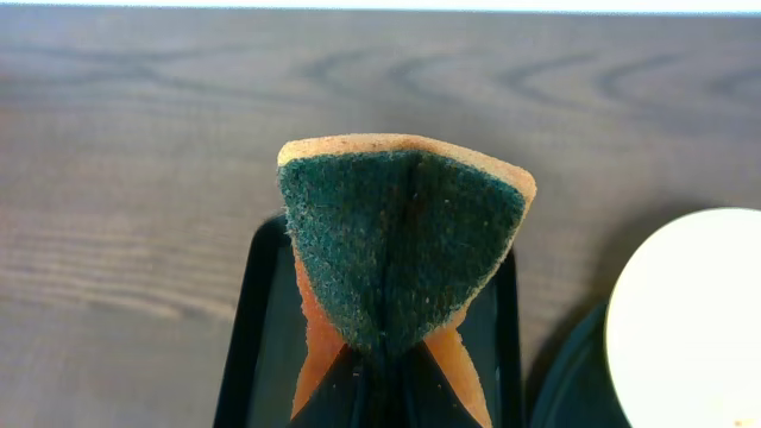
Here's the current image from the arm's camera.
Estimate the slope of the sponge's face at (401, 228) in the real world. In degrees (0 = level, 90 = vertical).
36 degrees
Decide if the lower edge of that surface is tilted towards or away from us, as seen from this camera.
Away
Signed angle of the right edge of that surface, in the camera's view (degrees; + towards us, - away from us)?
-4
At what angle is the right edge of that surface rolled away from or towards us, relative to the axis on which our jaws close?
Away by 2 degrees
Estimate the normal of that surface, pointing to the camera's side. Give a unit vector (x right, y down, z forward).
x=0.02, y=0.20, z=-0.98
